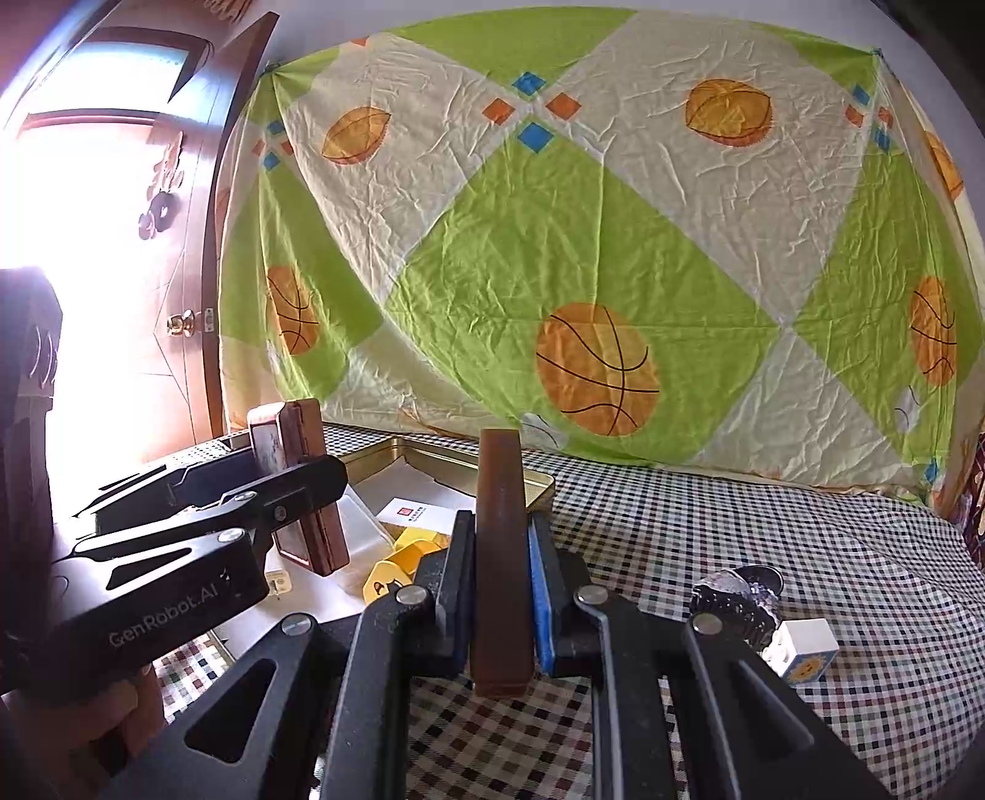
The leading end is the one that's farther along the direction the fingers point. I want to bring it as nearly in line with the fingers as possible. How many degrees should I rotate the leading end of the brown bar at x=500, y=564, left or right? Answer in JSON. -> {"turn": "right", "degrees": 1}
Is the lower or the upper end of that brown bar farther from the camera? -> Upper.
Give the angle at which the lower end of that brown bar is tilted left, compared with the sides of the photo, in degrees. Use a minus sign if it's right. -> -2
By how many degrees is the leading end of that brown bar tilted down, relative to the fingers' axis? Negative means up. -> -24
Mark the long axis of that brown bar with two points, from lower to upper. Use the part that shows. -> x=505, y=697 and x=496, y=429
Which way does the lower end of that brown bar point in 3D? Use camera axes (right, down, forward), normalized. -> (0.01, 0.57, -0.82)
